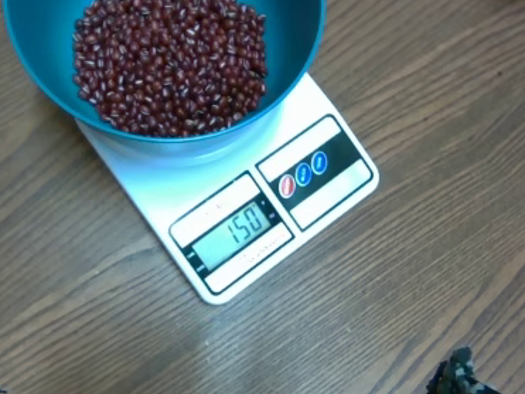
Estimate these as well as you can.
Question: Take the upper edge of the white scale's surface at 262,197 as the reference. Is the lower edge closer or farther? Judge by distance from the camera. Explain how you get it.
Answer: Normal (right, down, forward): x=0.24, y=-0.15, z=-0.96
Result: closer

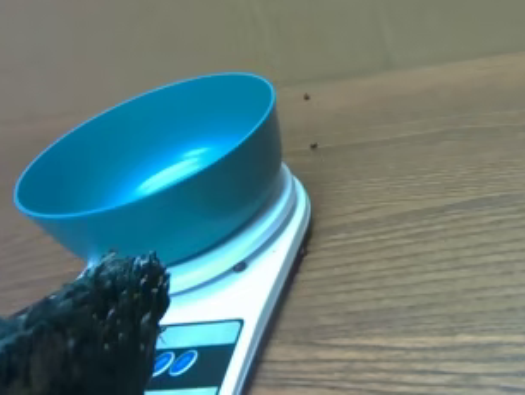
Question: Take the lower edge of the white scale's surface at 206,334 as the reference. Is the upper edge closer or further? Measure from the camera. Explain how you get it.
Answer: Normal (right, down, forward): x=-0.35, y=-0.73, z=-0.58
Result: further

